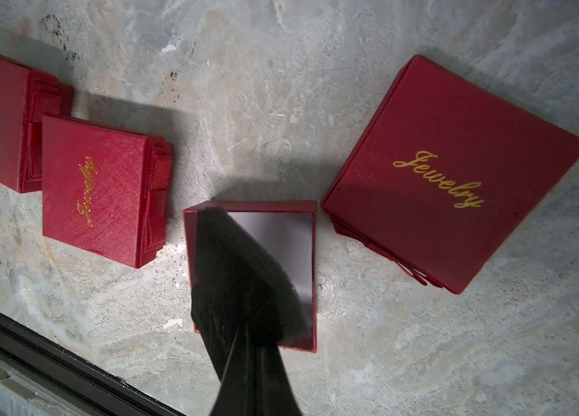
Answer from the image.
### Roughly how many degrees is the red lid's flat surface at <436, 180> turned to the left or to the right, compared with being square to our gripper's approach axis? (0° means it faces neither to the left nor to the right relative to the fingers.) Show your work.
Normal (right, down, forward): [-0.09, 0.15, -0.99]
Fingers: [-0.13, -0.45, 0.88]
Result: to the left by 14°

